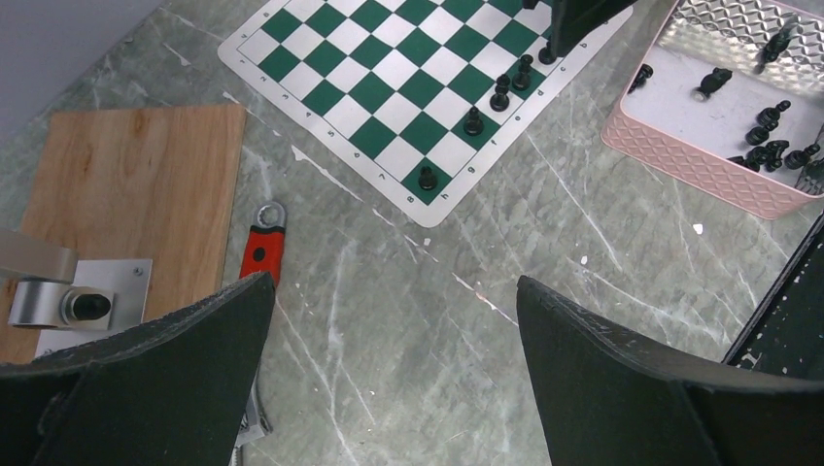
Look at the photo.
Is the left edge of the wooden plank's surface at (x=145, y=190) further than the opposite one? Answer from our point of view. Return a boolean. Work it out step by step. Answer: Normal (right, down, forward): [-0.09, -0.30, -0.95]
Result: true
